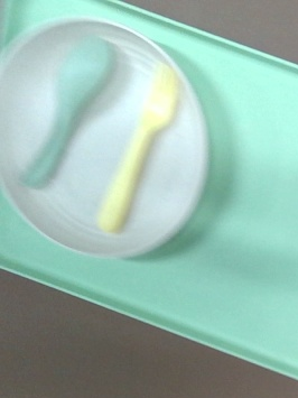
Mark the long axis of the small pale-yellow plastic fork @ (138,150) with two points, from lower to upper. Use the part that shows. (103,230) and (175,69)
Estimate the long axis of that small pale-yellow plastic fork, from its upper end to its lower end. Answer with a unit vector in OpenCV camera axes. (-0.39, 0.87, 0.30)
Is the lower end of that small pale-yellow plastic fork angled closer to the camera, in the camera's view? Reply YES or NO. NO
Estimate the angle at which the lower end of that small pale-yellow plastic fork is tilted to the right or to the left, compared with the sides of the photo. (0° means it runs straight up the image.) 24° to the left
